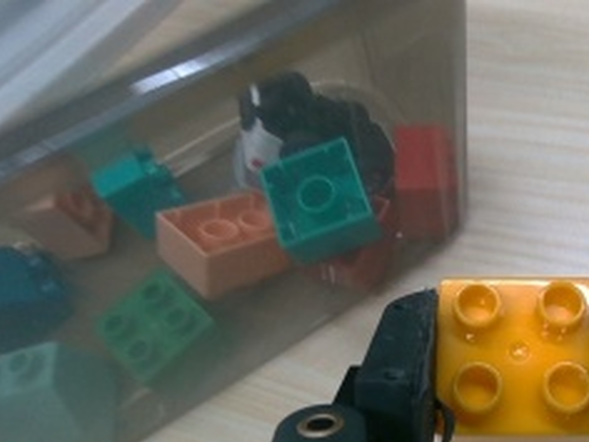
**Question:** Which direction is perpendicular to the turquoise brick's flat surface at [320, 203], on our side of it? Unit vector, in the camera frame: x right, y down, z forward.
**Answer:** x=0.46, y=0.66, z=-0.59

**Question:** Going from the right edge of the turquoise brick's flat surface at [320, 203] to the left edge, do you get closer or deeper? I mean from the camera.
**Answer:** closer

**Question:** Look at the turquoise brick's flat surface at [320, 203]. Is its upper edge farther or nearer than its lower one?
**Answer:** nearer

